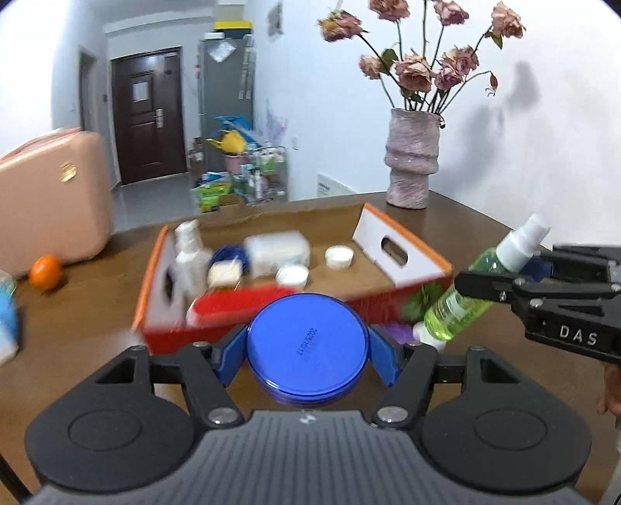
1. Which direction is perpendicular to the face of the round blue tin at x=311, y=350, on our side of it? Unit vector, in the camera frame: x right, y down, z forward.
x=-0.01, y=-0.73, z=-0.68
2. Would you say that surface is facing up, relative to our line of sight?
Yes
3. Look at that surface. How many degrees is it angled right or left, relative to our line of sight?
1 degree left
